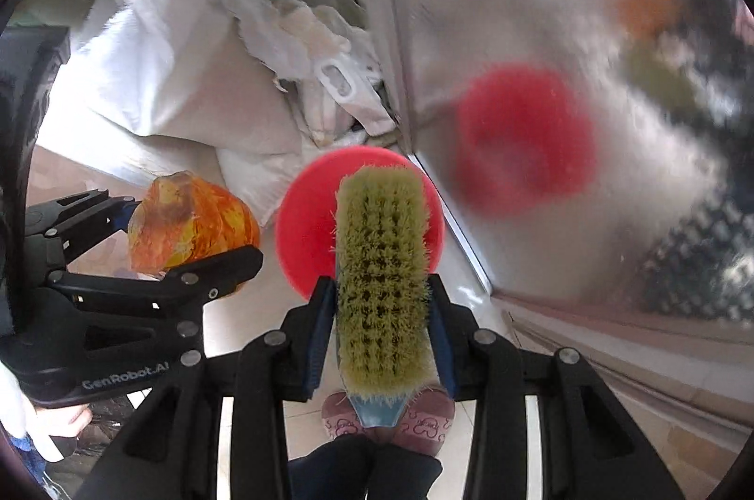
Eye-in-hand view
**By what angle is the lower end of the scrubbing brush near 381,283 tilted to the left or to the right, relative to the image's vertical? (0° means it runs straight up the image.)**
Right by 2 degrees.

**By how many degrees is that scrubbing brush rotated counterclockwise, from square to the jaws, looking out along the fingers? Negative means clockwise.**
2

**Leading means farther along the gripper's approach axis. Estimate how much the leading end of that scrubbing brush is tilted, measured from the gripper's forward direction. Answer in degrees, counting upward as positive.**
63

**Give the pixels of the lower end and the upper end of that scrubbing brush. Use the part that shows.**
384,400 and 378,166

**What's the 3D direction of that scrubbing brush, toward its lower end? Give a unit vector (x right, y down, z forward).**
(0.03, 1.00, -0.06)

